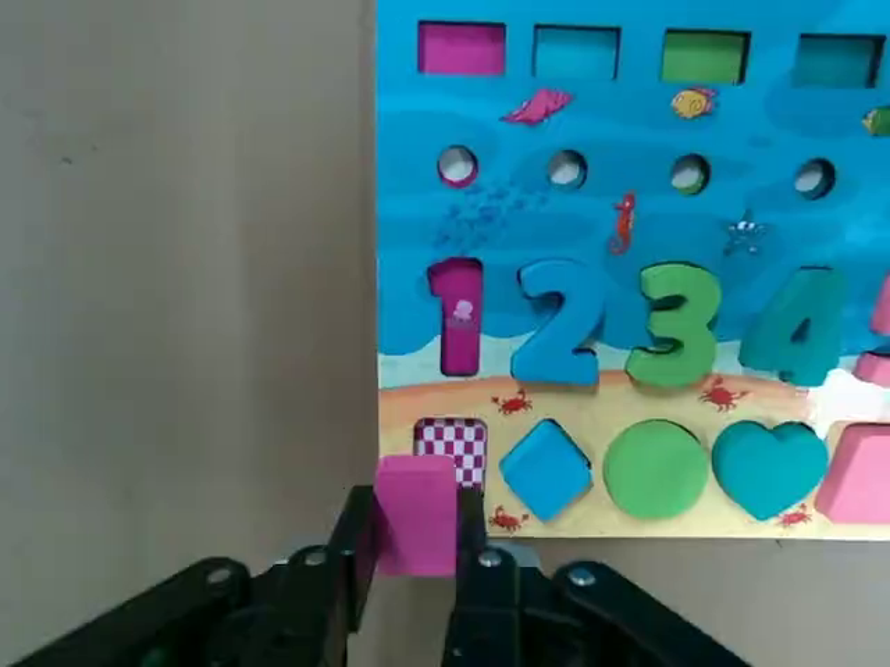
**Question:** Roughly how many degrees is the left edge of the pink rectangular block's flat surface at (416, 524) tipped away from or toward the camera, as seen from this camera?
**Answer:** 3 degrees toward the camera

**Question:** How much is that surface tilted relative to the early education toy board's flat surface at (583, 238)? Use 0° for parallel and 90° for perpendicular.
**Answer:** 9 degrees

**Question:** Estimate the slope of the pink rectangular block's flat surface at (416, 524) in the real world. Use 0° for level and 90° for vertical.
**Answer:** 11 degrees

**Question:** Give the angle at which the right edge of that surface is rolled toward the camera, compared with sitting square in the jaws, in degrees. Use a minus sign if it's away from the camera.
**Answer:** -7

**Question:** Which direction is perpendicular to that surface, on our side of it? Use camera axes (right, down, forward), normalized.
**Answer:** (0.10, 0.05, -0.99)

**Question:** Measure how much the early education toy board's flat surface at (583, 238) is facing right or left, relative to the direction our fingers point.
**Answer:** 2 degrees right

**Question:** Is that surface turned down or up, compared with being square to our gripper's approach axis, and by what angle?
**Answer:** 4 degrees down

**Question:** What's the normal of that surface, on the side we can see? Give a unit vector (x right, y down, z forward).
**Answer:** (0.01, 0.18, -0.98)

